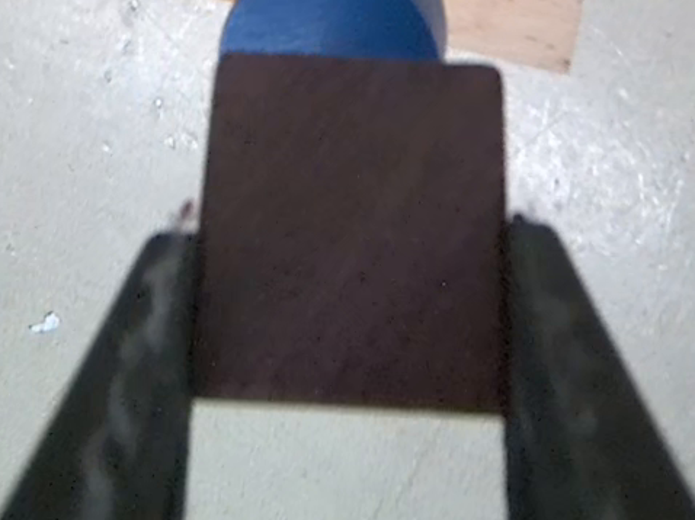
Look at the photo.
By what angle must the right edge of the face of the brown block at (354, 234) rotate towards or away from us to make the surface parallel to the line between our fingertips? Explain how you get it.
Normal (right, down, forward): [-0.02, -0.05, -1.00]
Line between the fingertips: [1.00, -0.01, 0.01]
Result: turn it 2 deg away from us

